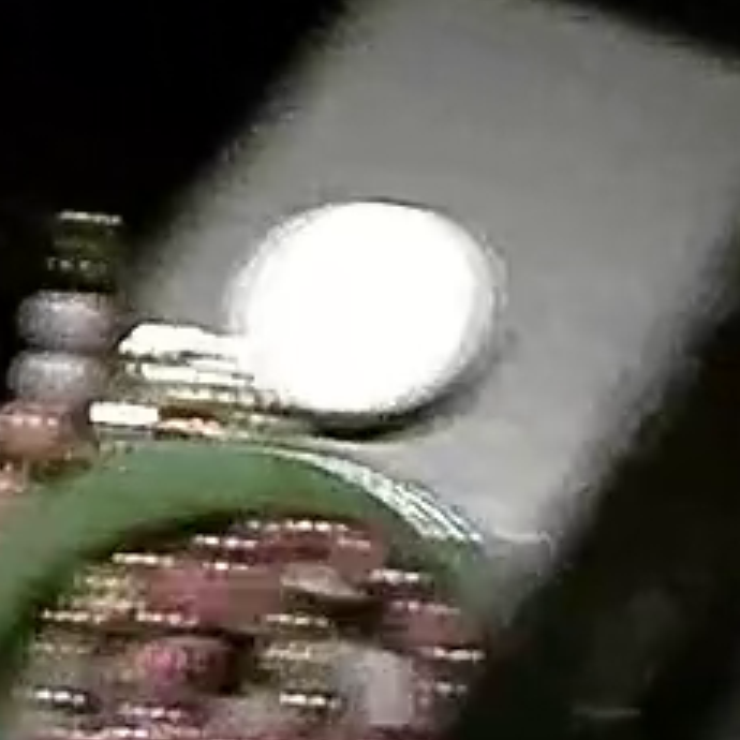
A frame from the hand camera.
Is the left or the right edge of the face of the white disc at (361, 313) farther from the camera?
The left edge
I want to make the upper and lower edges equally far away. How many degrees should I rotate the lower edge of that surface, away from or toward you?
Turn it away from me by 34 degrees
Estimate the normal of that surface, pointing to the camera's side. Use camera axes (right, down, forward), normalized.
(-0.19, -0.53, -0.83)
